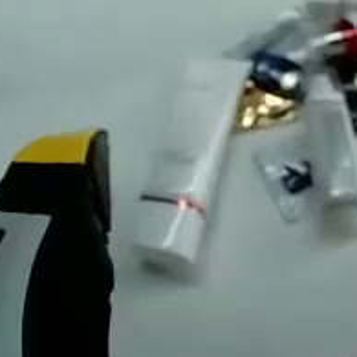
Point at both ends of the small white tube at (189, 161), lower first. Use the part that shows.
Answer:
(162, 268) and (220, 52)
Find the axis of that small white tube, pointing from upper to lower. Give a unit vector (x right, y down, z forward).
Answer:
(-0.24, 0.81, -0.54)
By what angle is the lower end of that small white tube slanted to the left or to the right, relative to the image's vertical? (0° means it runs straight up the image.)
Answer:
15° to the left
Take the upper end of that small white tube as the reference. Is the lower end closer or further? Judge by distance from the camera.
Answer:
closer
